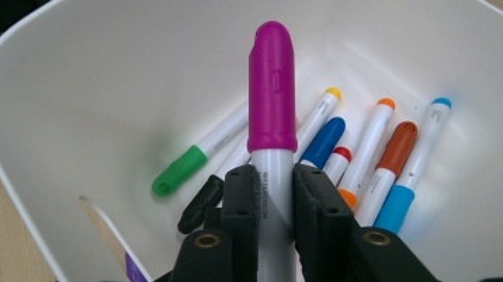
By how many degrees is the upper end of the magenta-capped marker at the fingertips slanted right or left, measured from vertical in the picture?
right by 1°
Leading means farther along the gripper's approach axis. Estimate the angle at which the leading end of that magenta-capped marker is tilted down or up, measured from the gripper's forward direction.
up by 65°
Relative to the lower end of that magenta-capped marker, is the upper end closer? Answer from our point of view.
no
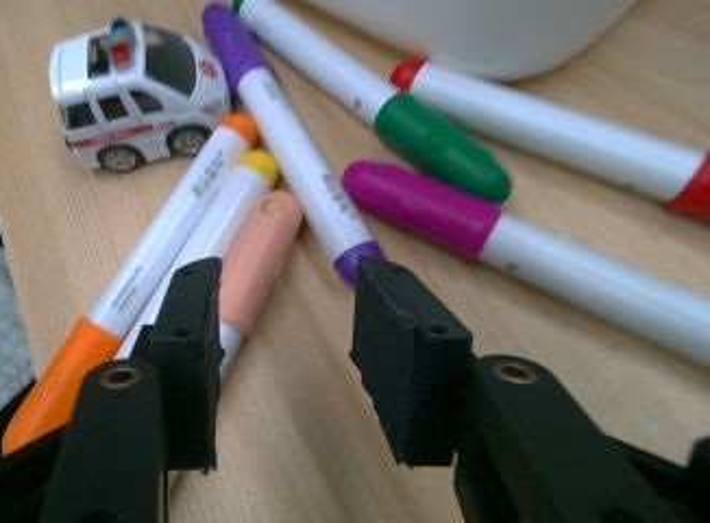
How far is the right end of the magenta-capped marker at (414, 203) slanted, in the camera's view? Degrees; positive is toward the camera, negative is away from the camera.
6
